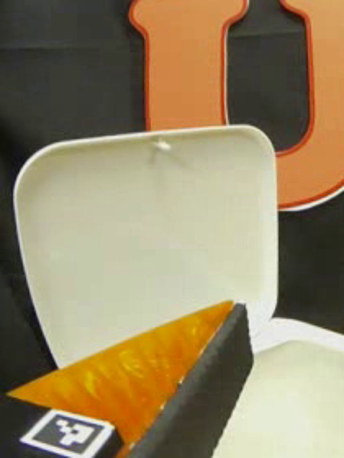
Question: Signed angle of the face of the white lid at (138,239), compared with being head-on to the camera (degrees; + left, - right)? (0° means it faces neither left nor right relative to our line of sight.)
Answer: -31

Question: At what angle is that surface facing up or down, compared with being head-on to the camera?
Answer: down by 18°

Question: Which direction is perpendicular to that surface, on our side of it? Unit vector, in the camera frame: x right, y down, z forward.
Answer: [0.54, 0.25, -0.80]

